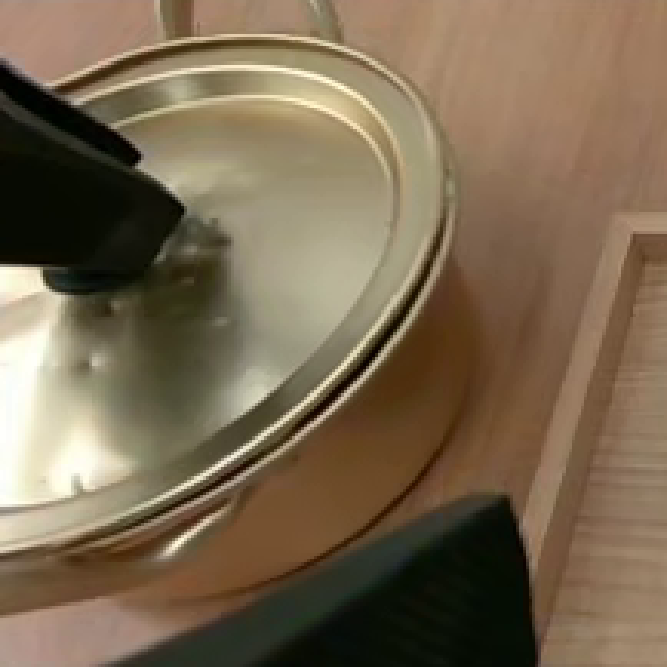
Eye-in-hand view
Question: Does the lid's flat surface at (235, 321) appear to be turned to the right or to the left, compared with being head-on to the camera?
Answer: to the left

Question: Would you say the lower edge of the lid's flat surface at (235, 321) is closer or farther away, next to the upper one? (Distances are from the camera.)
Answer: closer

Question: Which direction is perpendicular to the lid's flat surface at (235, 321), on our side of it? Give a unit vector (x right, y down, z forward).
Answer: (-0.38, -0.56, -0.74)

